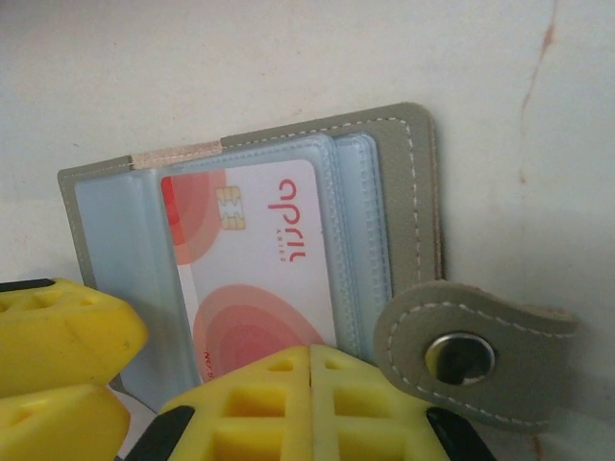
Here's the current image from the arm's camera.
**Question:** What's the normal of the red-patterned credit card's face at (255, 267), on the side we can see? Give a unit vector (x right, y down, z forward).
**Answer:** x=-0.54, y=0.22, z=-0.81

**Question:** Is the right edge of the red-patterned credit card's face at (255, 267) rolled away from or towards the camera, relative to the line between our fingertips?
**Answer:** Towards

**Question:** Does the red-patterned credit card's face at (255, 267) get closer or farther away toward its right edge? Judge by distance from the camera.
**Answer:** Closer

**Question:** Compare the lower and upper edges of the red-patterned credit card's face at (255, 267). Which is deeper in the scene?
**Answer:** Lower

